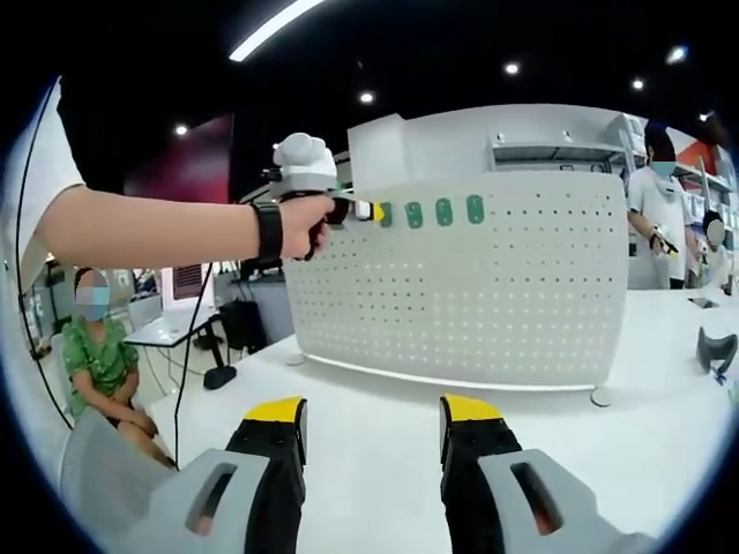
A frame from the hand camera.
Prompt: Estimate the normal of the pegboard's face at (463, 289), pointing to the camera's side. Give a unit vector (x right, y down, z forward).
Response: (-0.50, 0.19, -0.85)

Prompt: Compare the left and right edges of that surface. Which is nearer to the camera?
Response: the right edge

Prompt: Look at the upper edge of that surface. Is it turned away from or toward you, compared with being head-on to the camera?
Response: toward me

